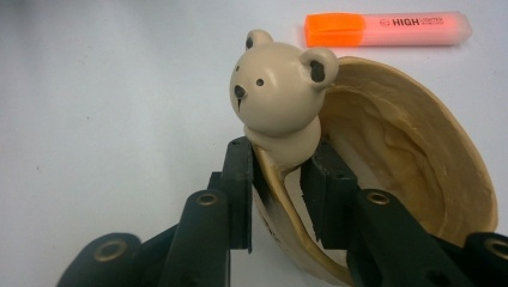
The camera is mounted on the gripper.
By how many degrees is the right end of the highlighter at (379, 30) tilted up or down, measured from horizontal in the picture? 1° up
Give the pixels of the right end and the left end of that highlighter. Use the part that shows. (472, 28) and (304, 31)
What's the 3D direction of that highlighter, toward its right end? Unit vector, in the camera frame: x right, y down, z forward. [1.00, -0.01, -0.01]
